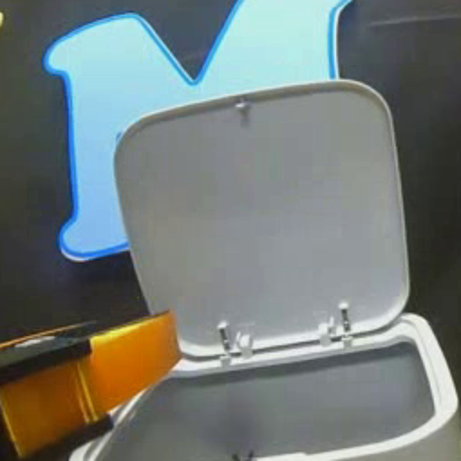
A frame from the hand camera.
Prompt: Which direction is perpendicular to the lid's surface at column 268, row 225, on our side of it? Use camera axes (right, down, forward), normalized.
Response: (-0.19, 0.22, -0.96)

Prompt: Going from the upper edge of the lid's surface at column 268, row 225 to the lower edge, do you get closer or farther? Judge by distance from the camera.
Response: Farther

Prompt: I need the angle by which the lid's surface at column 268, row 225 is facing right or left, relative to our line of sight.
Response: Left by 8°

